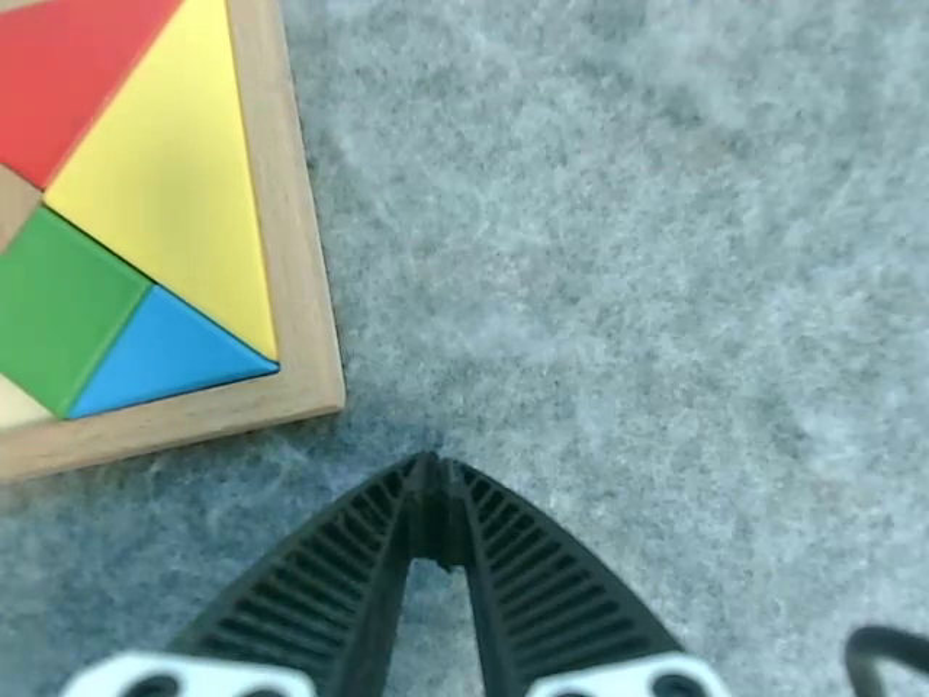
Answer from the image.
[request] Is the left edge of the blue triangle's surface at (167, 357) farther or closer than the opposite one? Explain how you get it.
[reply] Normal (right, down, forward): [-0.15, -0.11, -0.98]
Result: Farther
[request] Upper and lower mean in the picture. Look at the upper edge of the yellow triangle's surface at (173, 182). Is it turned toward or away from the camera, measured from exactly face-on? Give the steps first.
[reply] Normal (right, down, forward): [-0.14, -0.15, -0.98]
Result: Away
